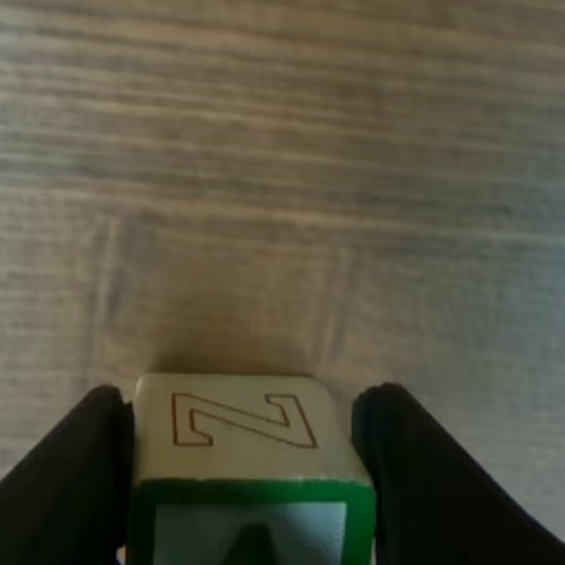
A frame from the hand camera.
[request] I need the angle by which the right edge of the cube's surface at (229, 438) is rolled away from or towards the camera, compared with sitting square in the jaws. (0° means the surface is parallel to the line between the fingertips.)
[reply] 4° away
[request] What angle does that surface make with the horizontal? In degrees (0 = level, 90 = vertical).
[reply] 89°
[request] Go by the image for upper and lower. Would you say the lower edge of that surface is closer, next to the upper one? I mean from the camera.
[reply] yes
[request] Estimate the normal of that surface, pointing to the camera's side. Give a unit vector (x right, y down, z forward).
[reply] [0.08, -0.97, -0.25]
